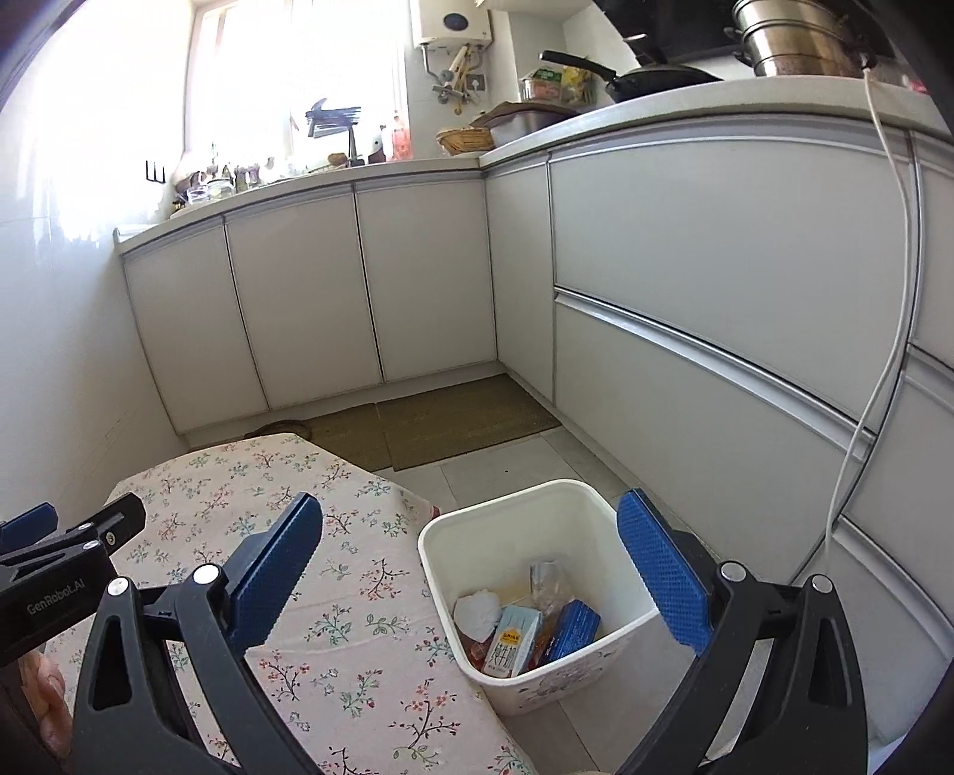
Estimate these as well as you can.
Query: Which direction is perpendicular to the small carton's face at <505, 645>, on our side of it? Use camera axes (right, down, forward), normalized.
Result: [-0.38, -0.74, -0.56]
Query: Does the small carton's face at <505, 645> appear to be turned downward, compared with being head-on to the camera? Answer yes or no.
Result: No
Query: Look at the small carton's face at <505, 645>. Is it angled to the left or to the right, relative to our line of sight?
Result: Left
